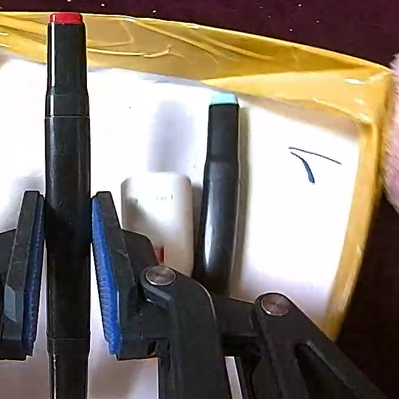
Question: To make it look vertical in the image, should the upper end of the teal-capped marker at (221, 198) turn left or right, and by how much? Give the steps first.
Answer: Ends: upper (223, 103); lower (212, 292)
Result: turn it 3° left

